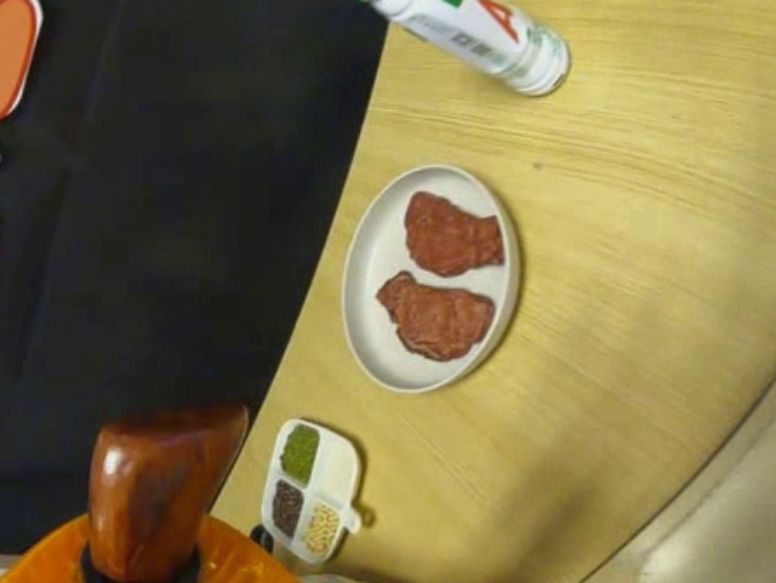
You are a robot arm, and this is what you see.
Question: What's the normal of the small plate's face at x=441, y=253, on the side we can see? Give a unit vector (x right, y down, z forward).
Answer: (-0.74, -0.09, -0.66)

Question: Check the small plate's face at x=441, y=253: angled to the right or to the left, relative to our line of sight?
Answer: left

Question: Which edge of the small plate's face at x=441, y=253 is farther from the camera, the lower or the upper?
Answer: upper

